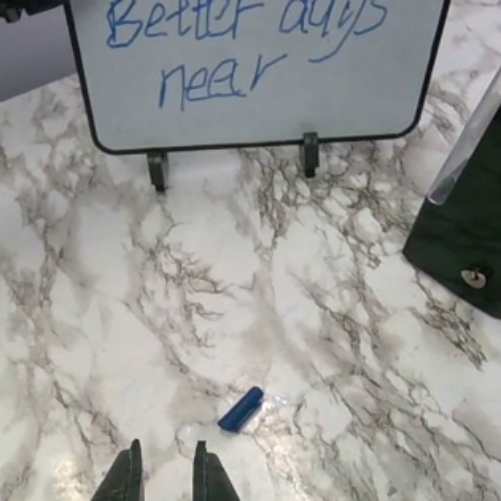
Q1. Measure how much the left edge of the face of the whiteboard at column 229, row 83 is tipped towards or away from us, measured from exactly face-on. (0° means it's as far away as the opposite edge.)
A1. 4 degrees towards

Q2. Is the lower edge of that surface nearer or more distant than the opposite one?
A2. more distant

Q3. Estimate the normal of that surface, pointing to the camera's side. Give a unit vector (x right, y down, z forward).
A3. (0.08, 0.67, -0.74)

